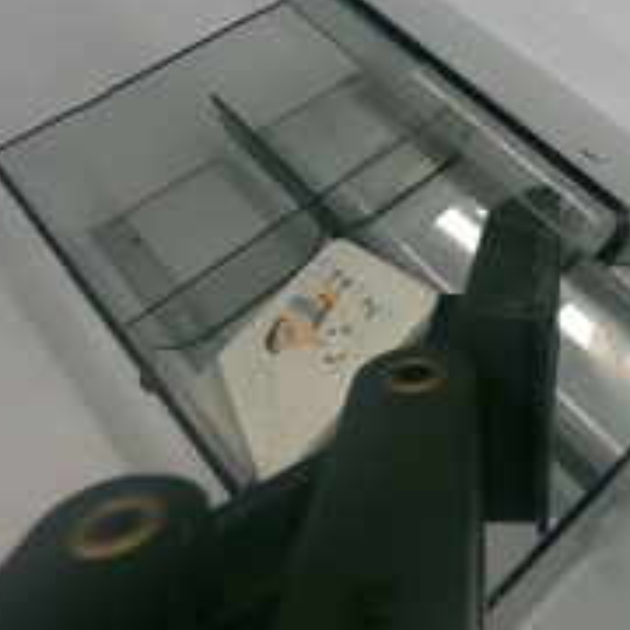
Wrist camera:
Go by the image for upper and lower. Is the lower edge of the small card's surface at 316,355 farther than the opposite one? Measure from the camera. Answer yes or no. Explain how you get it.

Normal (right, down, forward): x=-0.62, y=-0.59, z=-0.51
Result: No

